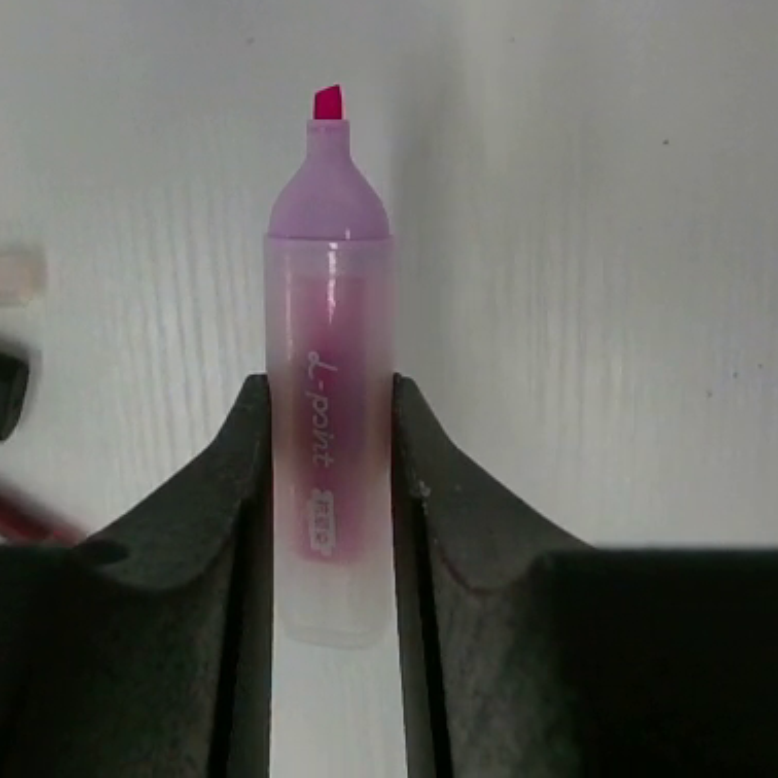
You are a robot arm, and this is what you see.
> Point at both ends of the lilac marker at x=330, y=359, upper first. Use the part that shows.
x=328, y=87 and x=332, y=645
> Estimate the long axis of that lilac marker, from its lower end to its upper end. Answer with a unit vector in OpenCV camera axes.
[0.01, -0.97, -0.26]
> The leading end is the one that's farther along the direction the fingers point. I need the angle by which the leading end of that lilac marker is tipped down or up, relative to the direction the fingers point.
48° up
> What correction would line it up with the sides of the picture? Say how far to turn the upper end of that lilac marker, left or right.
0°
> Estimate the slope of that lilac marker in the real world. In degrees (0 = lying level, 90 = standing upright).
1°
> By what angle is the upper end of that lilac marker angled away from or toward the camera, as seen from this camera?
15° toward
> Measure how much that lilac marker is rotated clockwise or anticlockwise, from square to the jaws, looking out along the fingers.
0°
